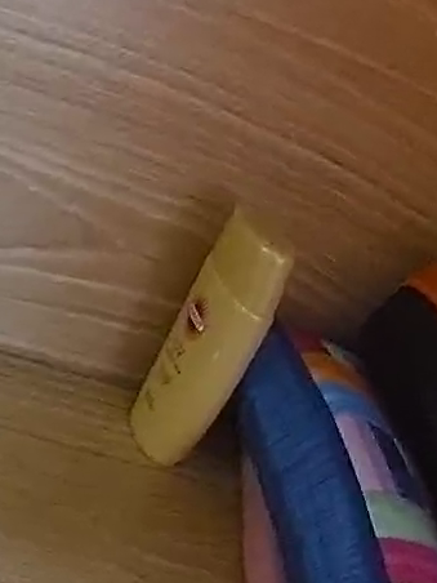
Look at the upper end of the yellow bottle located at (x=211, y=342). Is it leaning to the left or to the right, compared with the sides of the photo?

right

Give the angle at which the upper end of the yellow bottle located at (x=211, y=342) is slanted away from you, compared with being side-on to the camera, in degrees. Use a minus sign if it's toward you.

-24

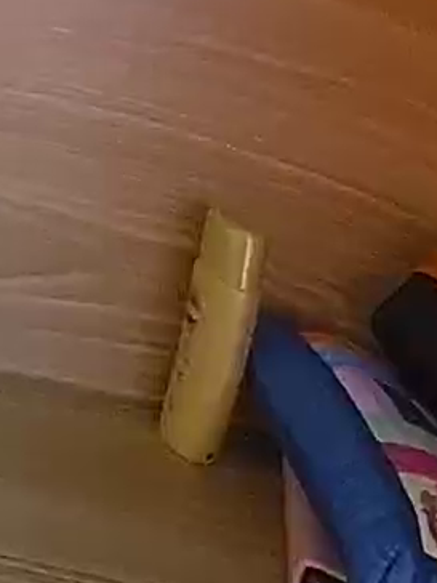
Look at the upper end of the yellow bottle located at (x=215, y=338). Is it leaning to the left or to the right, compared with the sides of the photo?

right

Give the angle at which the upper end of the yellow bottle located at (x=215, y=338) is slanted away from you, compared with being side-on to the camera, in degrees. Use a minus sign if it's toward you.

-15

